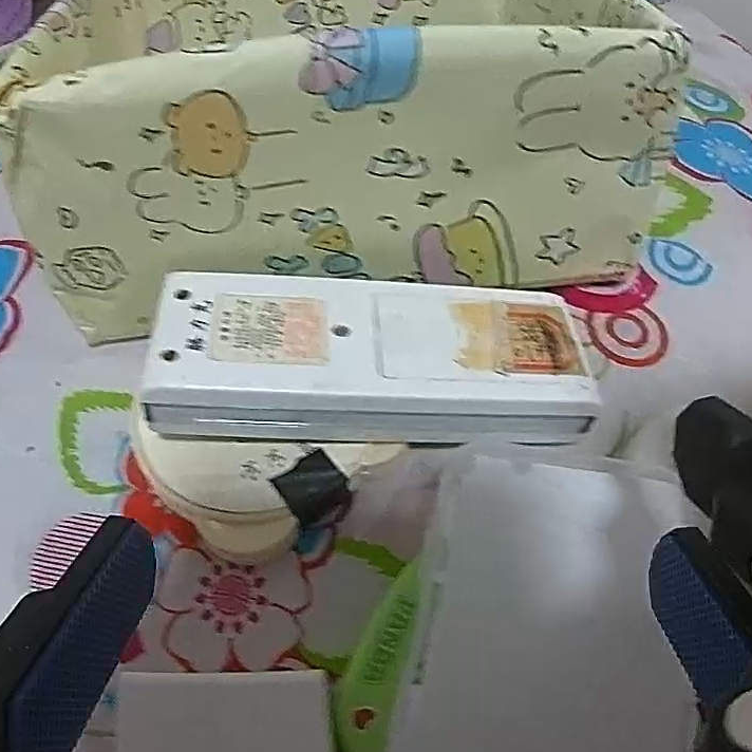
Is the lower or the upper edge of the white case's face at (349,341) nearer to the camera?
the lower edge
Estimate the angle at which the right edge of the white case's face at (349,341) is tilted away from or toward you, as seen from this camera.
away from me by 7 deg
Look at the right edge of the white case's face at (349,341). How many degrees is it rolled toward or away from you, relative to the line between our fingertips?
away from me by 7 deg
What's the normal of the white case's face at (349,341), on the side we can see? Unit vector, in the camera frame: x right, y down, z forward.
(0.12, -0.63, -0.77)
